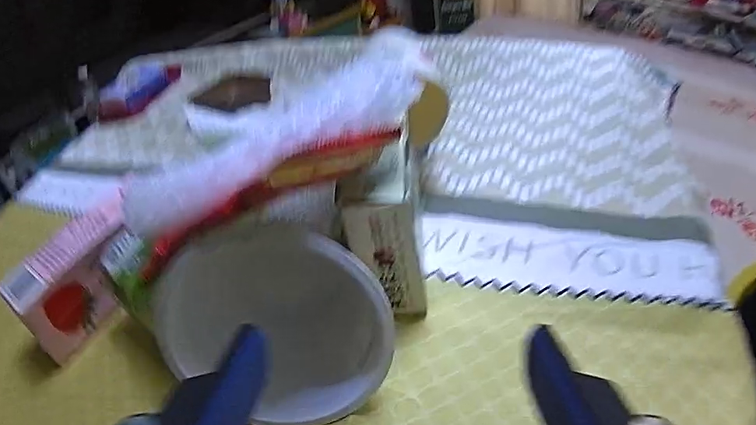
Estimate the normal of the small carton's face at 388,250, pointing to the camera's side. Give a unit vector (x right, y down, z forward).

x=0.01, y=0.61, z=-0.79

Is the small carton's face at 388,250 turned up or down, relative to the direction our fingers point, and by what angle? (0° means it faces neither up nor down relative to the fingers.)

Down by 23°

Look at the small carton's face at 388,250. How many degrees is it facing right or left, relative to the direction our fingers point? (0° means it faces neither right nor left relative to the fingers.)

Right by 2°

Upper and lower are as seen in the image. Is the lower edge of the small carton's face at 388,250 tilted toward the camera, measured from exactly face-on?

No

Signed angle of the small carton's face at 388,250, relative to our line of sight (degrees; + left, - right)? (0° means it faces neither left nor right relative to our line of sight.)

-2

